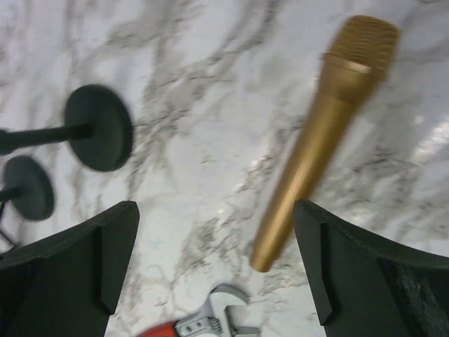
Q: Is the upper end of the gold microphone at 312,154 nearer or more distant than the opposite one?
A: Nearer
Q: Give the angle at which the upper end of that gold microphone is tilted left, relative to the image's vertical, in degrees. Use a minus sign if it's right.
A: -27
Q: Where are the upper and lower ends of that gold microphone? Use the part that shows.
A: 379,19 and 254,268
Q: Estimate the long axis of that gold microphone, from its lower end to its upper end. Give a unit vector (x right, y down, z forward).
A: (0.29, -0.84, -0.47)
